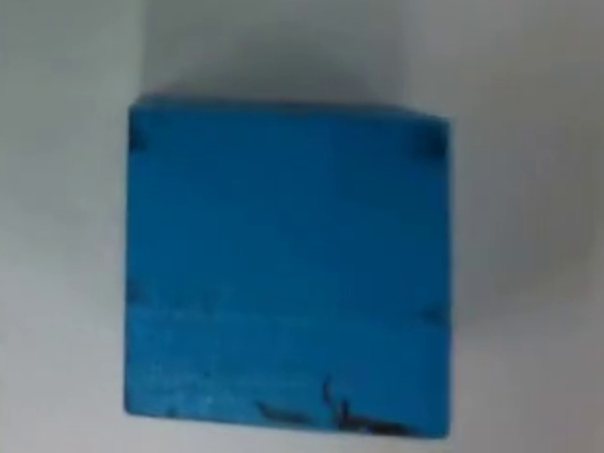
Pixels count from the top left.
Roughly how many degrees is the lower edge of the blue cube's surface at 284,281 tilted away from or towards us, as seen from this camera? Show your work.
Normal (right, down, forward): x=0.08, y=0.07, z=-0.99
Result: away from us by 7 degrees

